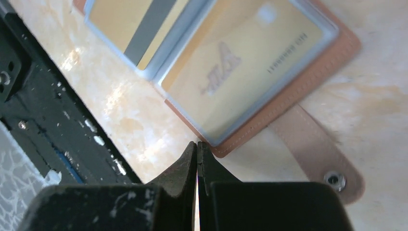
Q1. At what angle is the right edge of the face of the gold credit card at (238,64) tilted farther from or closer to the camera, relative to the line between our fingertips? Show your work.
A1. Normal (right, down, forward): [-0.38, 0.29, -0.88]
Line between the fingertips: [1.00, 0.01, 0.01]
Result: Closer to the camera by 23°

